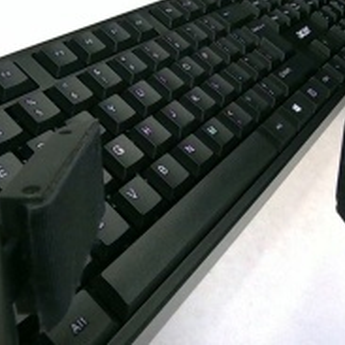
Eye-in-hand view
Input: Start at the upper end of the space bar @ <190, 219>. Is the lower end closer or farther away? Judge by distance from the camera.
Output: Closer.
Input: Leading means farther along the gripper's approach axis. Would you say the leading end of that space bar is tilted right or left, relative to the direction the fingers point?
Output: Right.
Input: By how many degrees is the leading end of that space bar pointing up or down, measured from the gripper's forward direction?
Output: Up by 15°.
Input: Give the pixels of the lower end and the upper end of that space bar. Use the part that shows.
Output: <106, 305> and <267, 139>
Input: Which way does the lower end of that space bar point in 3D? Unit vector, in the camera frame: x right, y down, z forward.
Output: [-0.61, 0.51, -0.60]
